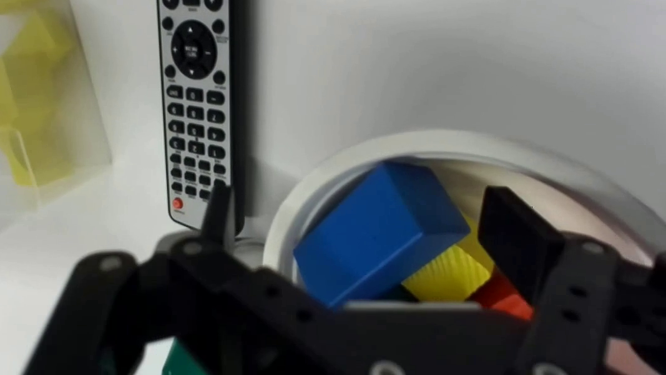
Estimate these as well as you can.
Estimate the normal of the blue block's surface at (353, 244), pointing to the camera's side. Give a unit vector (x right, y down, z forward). (-0.52, -0.22, -0.82)
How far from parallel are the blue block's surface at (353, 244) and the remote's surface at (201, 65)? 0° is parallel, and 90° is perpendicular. 32°
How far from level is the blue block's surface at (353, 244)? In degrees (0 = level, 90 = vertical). 32°
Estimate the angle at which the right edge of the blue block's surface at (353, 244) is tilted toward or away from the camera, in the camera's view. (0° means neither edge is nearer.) 29° toward the camera
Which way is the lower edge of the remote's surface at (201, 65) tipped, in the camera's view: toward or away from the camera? away from the camera
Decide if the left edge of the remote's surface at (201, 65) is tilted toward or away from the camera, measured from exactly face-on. away from the camera
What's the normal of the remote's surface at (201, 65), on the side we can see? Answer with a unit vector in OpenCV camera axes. (-0.41, 0.33, -0.85)
